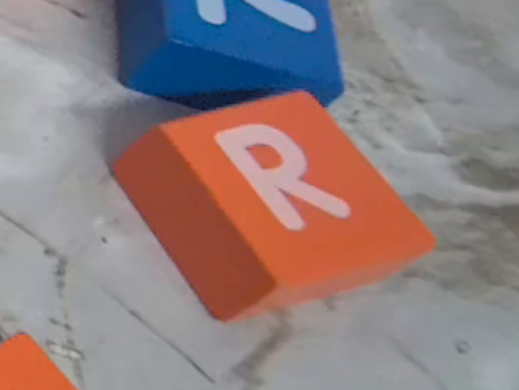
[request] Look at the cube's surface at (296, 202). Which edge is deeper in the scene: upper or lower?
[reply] the upper edge
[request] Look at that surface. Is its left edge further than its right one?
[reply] nope
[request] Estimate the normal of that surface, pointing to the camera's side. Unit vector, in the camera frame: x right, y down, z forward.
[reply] [0.53, -0.49, -0.70]
